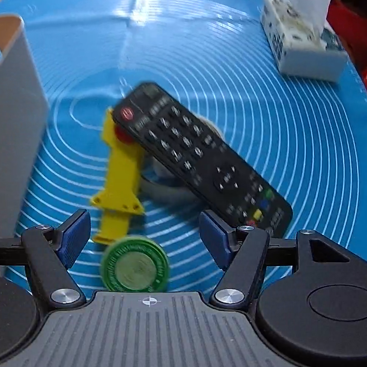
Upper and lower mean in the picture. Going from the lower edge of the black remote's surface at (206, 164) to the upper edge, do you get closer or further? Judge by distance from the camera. Further.
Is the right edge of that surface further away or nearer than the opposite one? Further away.
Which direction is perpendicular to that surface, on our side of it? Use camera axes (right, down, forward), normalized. (0.33, -0.16, -0.93)
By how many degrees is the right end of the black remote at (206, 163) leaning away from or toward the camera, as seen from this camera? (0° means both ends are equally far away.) Away by 12 degrees.
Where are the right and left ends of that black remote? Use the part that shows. (285, 233) and (125, 94)
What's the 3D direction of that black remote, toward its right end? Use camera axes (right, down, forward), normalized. (0.76, 0.64, 0.16)
